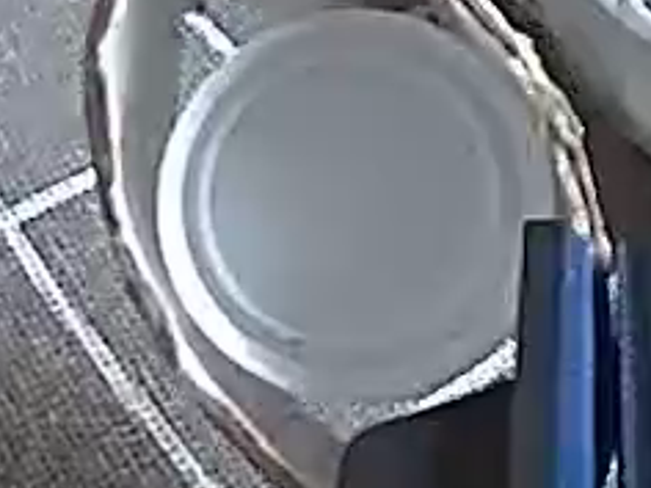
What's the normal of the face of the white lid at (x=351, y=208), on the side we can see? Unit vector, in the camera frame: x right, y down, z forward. (-0.17, 0.04, -0.98)
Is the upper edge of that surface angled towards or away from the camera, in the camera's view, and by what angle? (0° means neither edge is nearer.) 1 deg towards
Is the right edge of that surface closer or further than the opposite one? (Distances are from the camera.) closer
